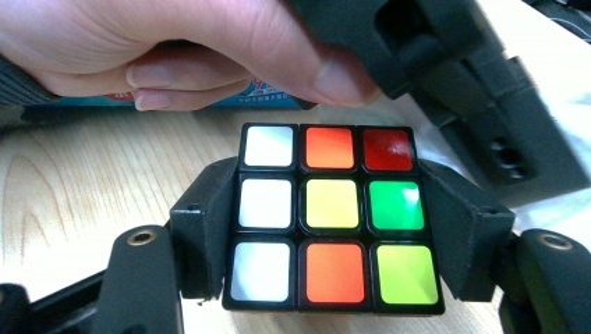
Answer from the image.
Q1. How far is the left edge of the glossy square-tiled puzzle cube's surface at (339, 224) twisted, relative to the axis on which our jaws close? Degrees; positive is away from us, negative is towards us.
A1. 0

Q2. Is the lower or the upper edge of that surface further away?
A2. The upper edge

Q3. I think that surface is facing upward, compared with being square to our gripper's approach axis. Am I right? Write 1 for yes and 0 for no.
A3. 1

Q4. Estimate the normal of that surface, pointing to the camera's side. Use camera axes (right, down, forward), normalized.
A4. [0.00, -0.45, -0.89]

